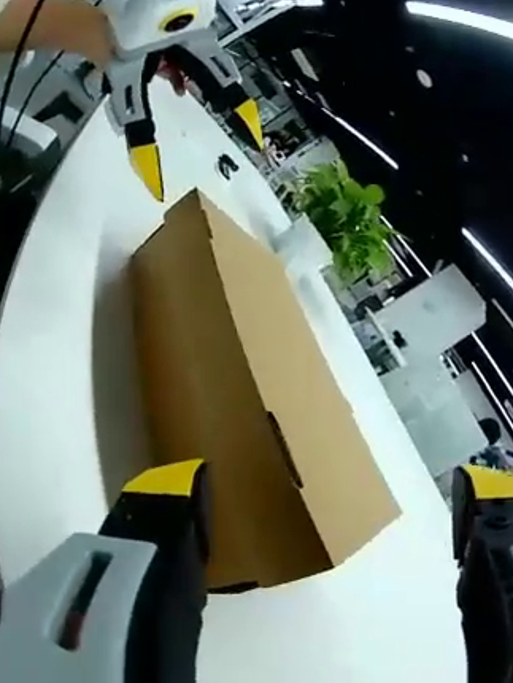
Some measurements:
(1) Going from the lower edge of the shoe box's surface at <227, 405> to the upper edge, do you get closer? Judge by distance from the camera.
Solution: No
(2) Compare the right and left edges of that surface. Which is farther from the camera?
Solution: The left edge
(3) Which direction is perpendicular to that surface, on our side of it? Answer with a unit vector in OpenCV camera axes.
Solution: x=-0.60, y=-0.28, z=-0.75
